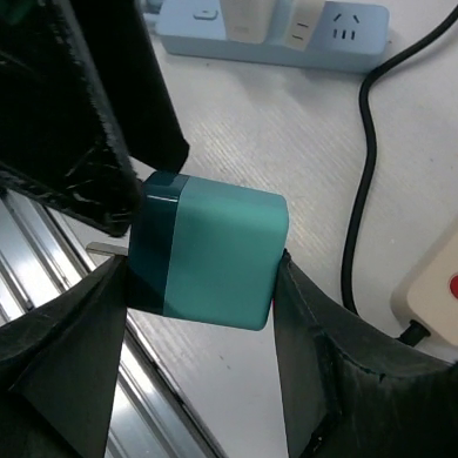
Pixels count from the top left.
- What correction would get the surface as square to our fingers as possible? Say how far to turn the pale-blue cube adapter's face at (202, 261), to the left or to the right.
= turn it 3° to the right
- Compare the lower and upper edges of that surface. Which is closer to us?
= the upper edge
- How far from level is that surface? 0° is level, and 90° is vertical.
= 30°
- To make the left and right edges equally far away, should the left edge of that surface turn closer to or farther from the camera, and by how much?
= turn it 5° closer to the camera
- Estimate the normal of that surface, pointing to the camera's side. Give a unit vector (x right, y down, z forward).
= x=-0.03, y=0.25, z=-0.97
